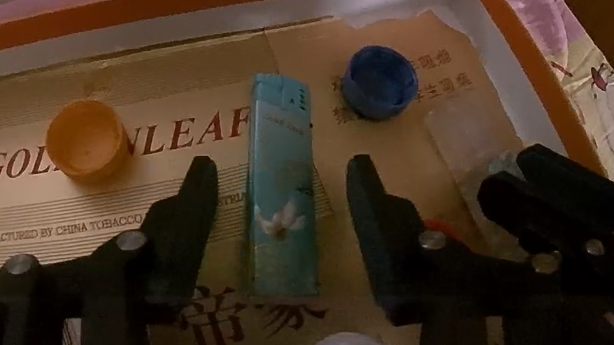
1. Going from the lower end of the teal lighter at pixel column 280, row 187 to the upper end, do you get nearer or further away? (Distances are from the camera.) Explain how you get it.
Ends: upper column 280, row 73; lower column 281, row 299
Axis, lower to upper (right, down, forward): (-0.04, -0.94, 0.35)
Result: further away
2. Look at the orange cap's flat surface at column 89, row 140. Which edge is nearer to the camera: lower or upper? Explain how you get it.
Normal (right, down, forward): (0.25, -0.15, -0.96)
Result: lower
